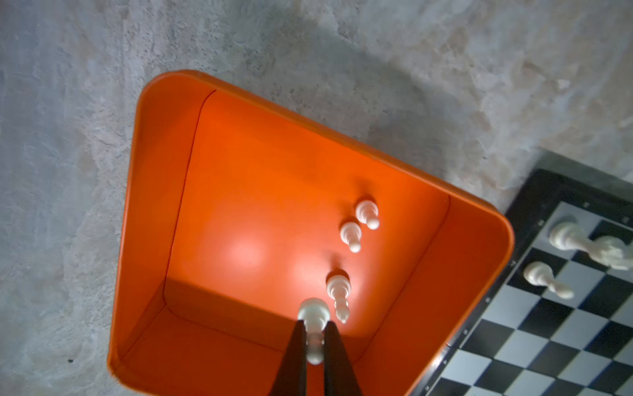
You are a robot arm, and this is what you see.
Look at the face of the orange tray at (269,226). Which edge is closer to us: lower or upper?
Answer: upper
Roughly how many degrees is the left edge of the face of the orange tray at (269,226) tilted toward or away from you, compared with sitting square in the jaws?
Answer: away by 1 deg
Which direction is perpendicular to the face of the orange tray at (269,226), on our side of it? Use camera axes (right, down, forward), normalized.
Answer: (0.01, 0.30, -0.95)
